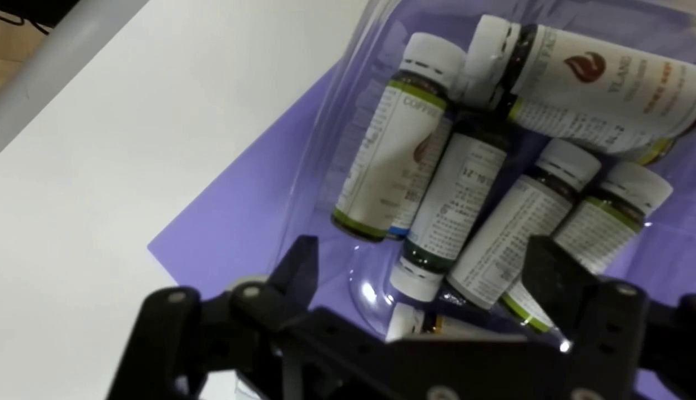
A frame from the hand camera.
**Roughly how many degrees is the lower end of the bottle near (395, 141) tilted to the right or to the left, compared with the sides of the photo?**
22 degrees left

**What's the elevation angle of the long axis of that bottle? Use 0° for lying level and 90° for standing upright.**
1 degree

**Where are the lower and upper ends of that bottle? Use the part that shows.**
(357, 237) and (436, 36)

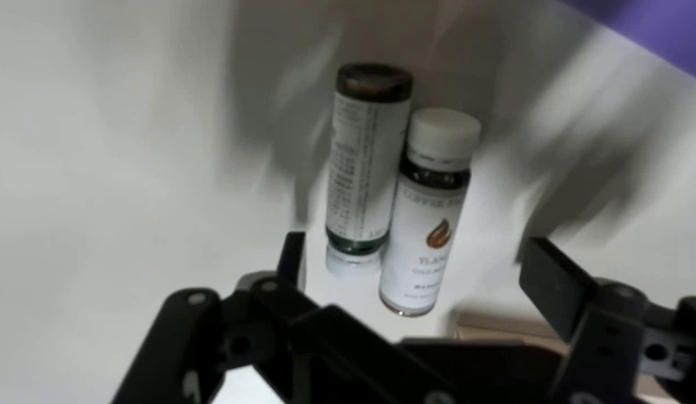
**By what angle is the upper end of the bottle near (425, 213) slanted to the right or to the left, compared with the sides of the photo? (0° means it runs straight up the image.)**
11 degrees right

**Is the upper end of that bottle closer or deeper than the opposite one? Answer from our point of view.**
Closer

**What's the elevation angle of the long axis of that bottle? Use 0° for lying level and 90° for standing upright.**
5 degrees

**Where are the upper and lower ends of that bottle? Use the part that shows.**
(445, 108) and (404, 316)

